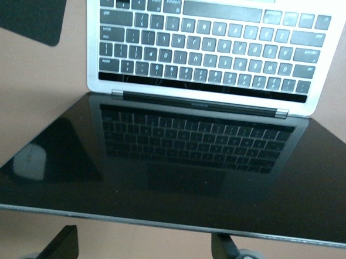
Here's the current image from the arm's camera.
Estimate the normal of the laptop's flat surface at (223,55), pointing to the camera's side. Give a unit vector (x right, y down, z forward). x=0.00, y=0.28, z=-0.96
